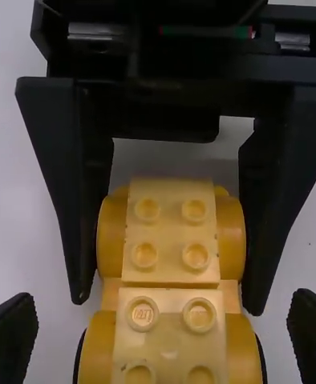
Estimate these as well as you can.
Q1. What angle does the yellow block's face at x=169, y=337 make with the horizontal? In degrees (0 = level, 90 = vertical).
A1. 1 deg.

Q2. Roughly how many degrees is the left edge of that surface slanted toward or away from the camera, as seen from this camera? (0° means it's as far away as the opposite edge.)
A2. 1 deg toward.

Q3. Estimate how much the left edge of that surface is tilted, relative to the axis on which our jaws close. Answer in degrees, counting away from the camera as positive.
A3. 0

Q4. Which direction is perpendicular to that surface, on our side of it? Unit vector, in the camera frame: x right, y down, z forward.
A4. x=-0.01, y=-0.49, z=-0.87

